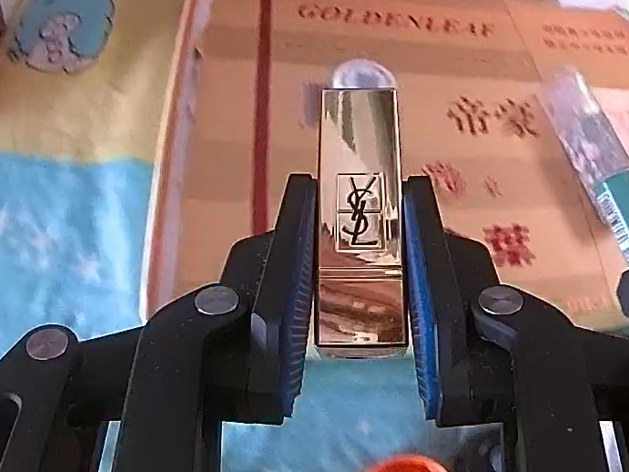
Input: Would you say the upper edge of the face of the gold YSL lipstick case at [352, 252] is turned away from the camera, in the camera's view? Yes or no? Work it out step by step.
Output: Normal (right, down, forward): (-0.07, -0.24, -0.97)
Result: yes
